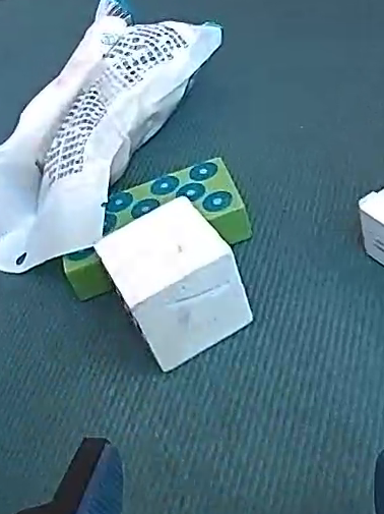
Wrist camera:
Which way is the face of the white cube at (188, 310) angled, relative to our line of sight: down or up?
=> Down.
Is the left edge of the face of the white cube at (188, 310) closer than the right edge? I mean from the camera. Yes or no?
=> Yes.
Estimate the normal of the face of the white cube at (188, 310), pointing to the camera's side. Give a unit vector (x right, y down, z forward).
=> (0.41, 0.55, -0.73)
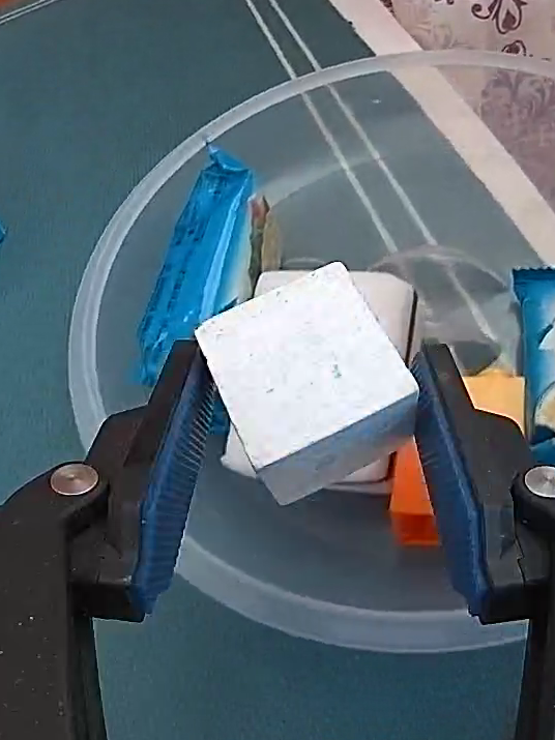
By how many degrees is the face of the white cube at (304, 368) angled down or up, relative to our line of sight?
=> 26° up.
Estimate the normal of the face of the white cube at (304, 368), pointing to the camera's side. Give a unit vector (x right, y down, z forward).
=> (-0.14, -0.43, -0.89)
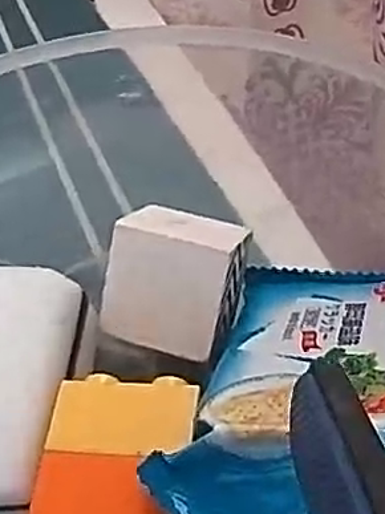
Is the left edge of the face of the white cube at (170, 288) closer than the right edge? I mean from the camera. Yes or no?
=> No.
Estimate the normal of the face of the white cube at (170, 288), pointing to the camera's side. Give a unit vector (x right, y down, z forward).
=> (-0.33, 0.16, -0.93)
